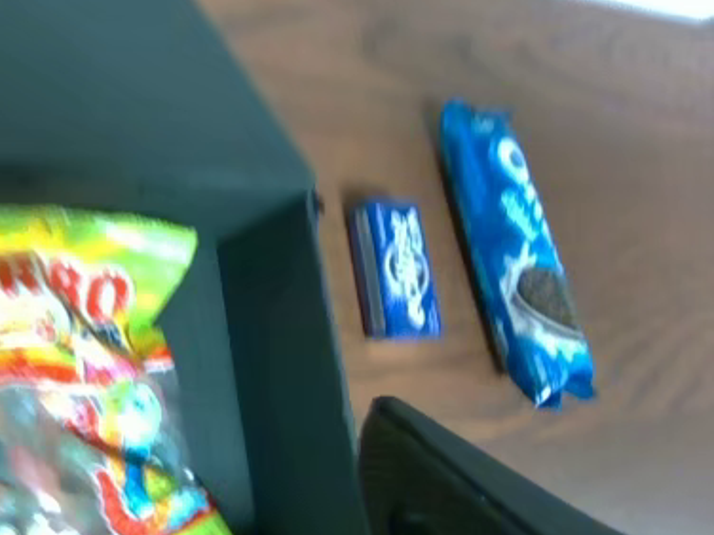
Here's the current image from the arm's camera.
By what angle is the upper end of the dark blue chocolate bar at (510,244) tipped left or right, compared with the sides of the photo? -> Left by 17°
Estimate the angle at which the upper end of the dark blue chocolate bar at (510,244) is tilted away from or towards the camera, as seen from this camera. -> Away from the camera by 11°
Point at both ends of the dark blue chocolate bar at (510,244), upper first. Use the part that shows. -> (464,98) and (560,404)
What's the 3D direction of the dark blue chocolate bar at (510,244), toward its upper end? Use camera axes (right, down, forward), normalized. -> x=-0.19, y=-0.96, z=0.20
